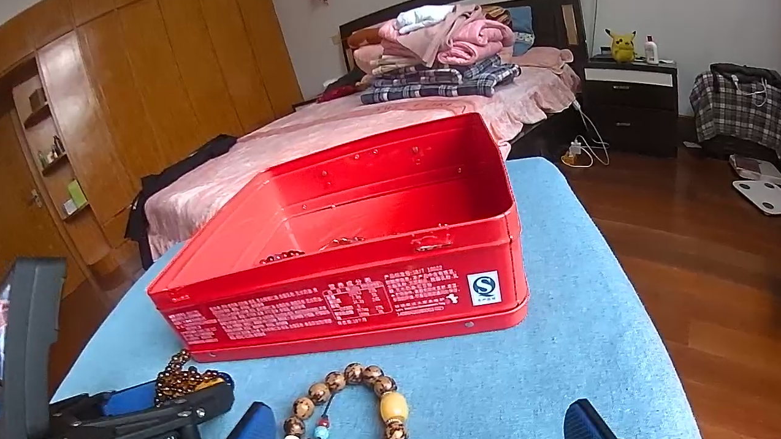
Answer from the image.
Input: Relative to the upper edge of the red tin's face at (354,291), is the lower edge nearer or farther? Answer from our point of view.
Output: Farther
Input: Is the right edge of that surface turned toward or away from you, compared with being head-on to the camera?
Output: Toward
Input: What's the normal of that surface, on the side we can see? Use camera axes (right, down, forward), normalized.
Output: [-0.12, 0.46, -0.88]
